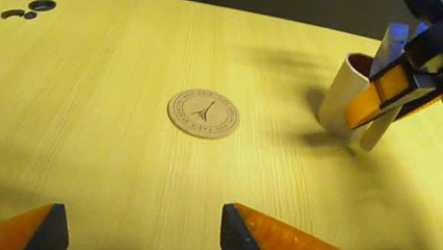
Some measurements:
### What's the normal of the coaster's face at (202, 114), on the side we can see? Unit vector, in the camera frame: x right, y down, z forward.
x=0.26, y=-0.66, z=-0.71

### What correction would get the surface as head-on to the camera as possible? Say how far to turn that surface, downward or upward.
Turn it down by 44°

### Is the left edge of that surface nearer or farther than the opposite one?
Nearer

